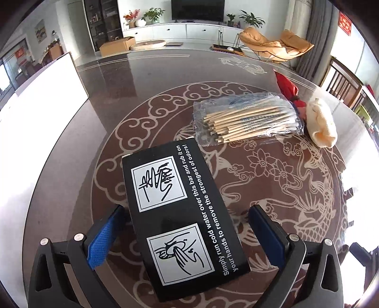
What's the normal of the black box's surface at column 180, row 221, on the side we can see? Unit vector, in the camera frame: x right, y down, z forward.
[-0.01, -0.50, -0.86]

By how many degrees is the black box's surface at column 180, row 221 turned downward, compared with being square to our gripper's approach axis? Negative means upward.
-41

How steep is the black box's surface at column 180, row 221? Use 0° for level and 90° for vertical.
3 degrees

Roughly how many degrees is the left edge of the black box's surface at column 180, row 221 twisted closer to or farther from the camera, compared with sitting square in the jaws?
3 degrees farther

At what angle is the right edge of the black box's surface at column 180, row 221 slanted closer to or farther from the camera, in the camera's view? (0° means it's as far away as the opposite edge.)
4 degrees closer

